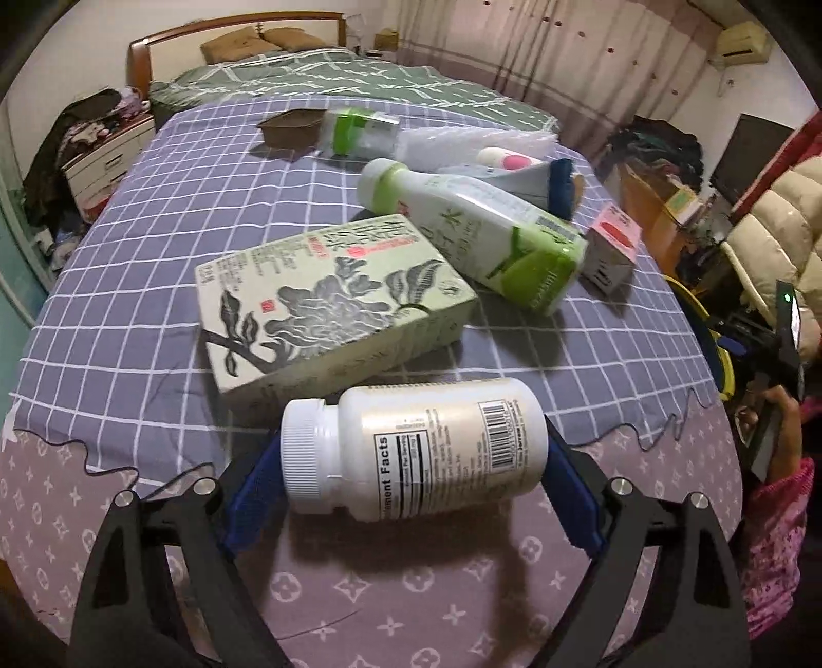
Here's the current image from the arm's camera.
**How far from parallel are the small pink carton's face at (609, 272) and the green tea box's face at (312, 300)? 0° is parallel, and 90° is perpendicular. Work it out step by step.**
Normal (right, down, forward): [-0.64, 0.51, -0.57]
Other normal: [0.22, -0.58, -0.78]
Result: 89 degrees

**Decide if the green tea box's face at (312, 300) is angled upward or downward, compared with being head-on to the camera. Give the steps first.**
Normal (right, down, forward): [0.22, -0.58, -0.78]
Result: up

